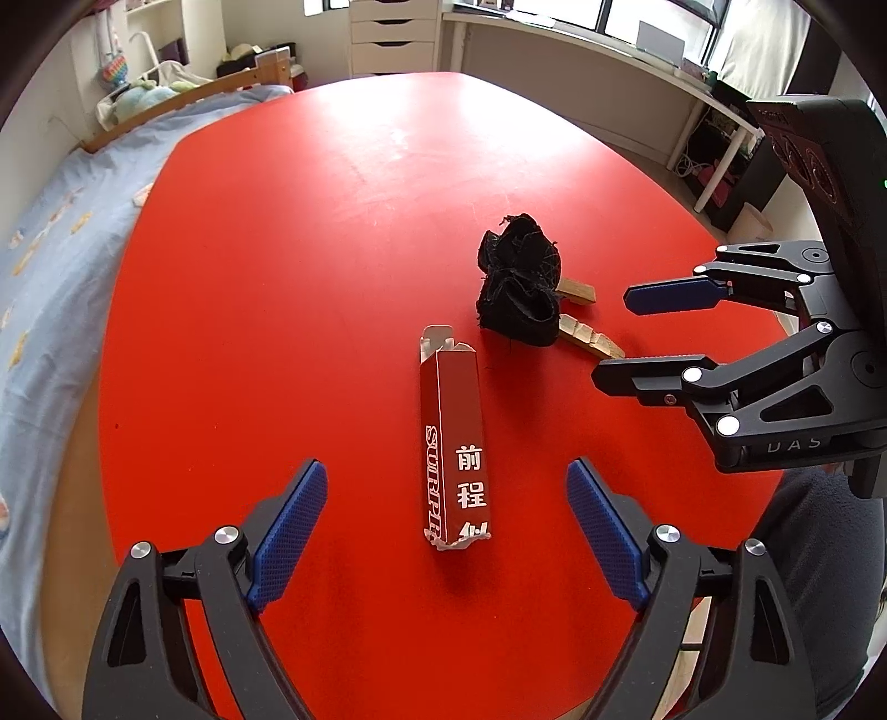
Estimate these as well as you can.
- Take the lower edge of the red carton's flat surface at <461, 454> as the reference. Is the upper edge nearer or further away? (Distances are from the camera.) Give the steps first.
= Normal (right, down, forward): [0.07, -0.50, -0.87]
Result: further away
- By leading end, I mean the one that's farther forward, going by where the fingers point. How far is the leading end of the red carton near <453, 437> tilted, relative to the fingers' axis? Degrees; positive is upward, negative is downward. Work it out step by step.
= Ends: upper <445, 324>; lower <461, 549>
Axis, lower to upper (right, down, forward): [-0.06, -0.87, 0.49]
Fingers: [0.00, -0.22, 0.98]
Result: 48
